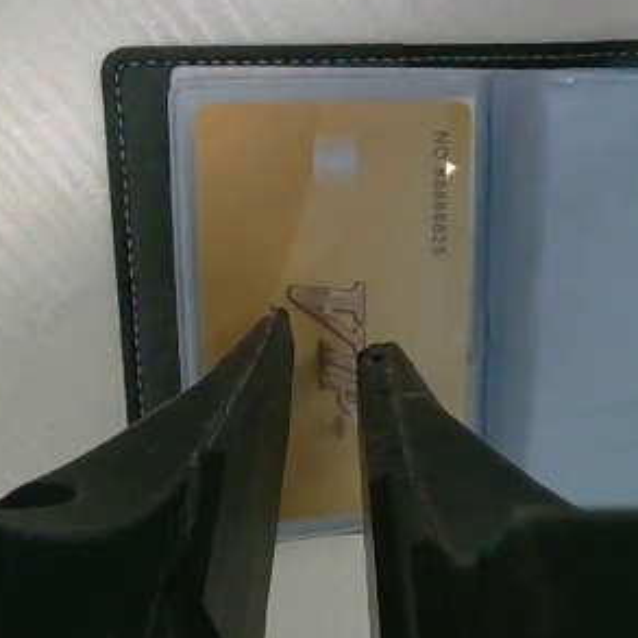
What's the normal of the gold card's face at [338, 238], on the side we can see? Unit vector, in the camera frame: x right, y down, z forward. (0.10, 0.25, -0.96)
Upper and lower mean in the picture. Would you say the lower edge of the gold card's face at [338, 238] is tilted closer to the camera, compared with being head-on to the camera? No.
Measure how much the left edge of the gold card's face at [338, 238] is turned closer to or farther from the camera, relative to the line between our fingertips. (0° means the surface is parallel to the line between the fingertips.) Closer by 9°.
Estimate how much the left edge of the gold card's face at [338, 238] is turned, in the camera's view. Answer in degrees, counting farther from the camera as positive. -7
